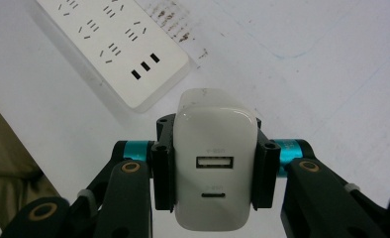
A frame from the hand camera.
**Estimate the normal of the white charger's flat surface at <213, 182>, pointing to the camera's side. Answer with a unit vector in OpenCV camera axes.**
x=0.03, y=0.26, z=-0.97

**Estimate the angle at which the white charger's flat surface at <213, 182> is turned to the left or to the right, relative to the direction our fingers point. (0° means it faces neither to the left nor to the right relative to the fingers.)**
2° left

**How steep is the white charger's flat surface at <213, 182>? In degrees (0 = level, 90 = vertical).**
24°

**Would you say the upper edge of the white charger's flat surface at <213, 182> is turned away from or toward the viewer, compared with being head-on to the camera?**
Toward

